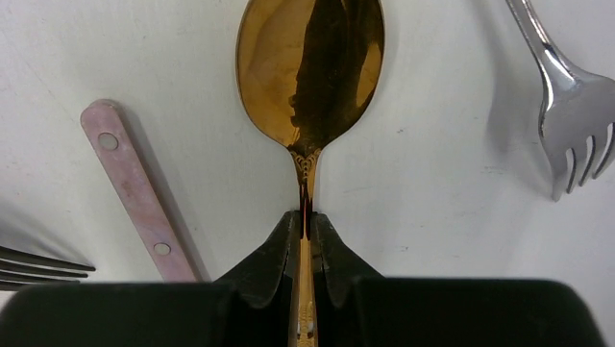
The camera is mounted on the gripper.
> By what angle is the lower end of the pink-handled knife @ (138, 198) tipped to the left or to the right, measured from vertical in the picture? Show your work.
Ends: lower (185, 287); upper (90, 103)
Result: 27 degrees right.
